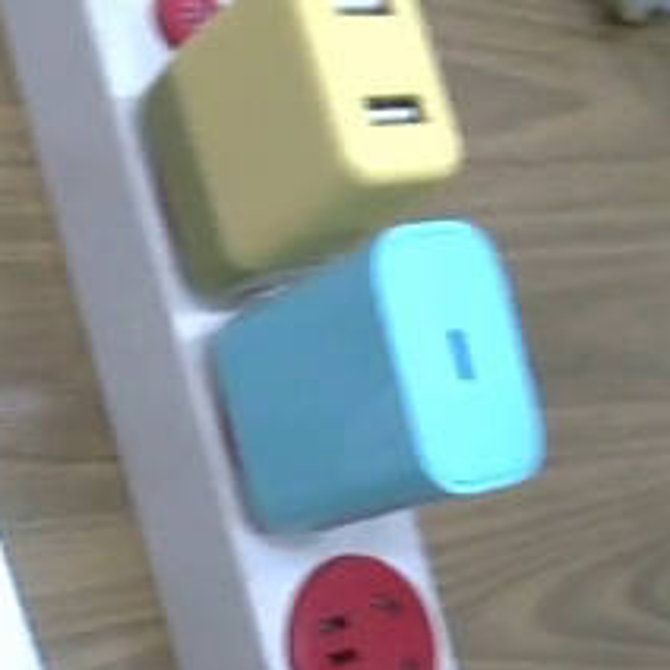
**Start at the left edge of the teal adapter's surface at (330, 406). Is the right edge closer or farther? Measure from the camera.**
closer

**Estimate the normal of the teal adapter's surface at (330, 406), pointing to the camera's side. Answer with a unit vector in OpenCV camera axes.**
x=-0.72, y=0.07, z=-0.70

